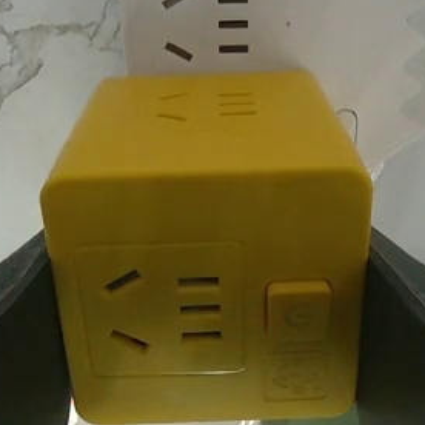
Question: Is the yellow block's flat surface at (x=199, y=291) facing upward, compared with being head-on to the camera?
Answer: no

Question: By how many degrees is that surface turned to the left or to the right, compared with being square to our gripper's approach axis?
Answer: right by 1°

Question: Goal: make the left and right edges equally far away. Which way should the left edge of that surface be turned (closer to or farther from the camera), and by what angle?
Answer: turn it closer to the camera by 1°

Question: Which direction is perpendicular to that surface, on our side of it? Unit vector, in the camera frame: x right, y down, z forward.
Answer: [0.01, 0.45, -0.89]

